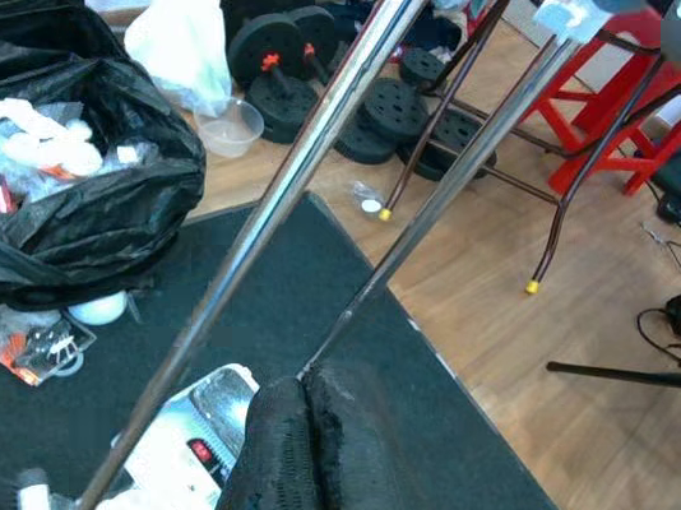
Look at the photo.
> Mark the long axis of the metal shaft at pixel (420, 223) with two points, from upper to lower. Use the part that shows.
(568, 37) and (301, 374)
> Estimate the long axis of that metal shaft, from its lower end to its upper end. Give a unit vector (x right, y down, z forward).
(0.40, -0.61, -0.68)
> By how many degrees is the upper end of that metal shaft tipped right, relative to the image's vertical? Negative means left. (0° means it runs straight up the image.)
38
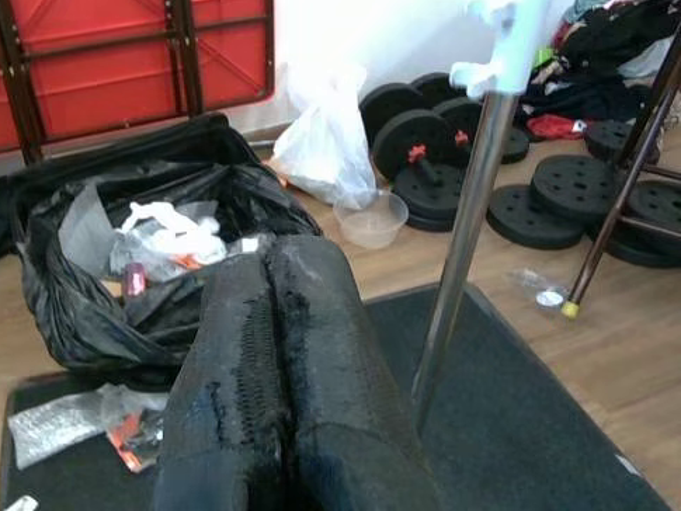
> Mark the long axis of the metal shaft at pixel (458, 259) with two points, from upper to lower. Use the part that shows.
(500, 94) and (414, 428)
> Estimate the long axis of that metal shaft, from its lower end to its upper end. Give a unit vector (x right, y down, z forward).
(0.11, -0.78, -0.61)
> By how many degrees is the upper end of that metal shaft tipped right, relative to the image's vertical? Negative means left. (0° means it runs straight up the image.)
14
